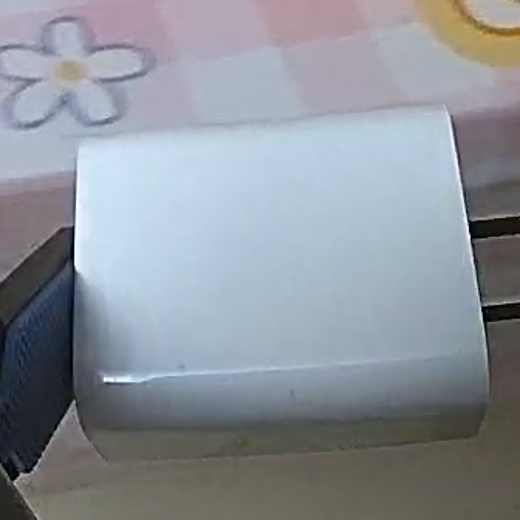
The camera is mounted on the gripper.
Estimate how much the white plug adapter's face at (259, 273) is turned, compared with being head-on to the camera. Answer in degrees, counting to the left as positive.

4

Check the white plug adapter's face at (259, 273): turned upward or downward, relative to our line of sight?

Up.

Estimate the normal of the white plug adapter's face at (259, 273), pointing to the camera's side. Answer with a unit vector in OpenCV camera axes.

x=-0.06, y=-0.37, z=-0.93

